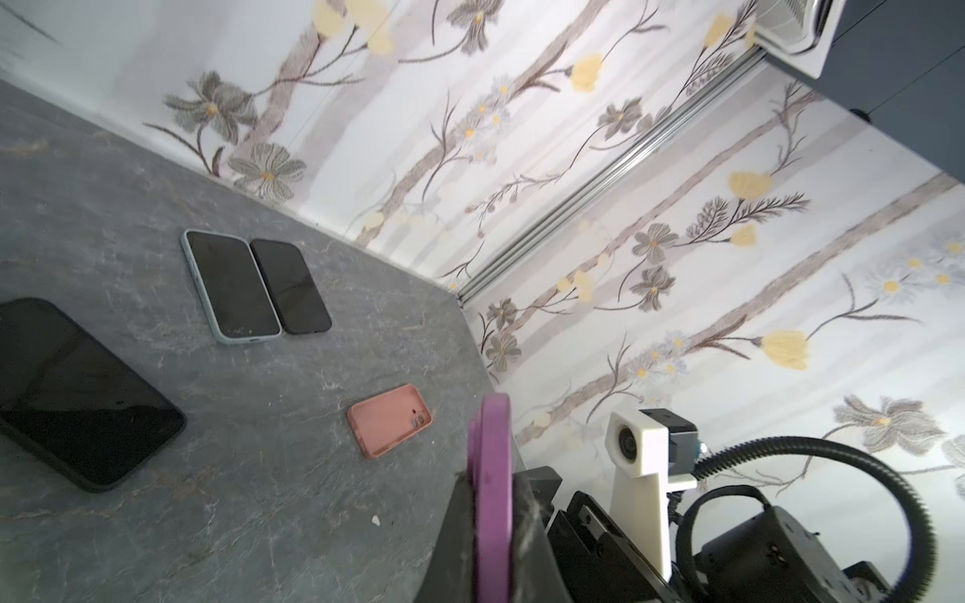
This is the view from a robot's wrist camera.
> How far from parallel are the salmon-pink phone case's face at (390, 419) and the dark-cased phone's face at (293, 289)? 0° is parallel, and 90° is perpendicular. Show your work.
Normal (right, down, forward): (0.76, -0.56, -0.33)
Other normal: (0.78, -0.54, -0.32)
Result: 1°
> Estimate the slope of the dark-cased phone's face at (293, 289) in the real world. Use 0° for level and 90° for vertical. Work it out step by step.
Normal (right, down, forward): (0.78, -0.54, -0.32)
Up: (0.76, -0.56, -0.33)
Result: 2°
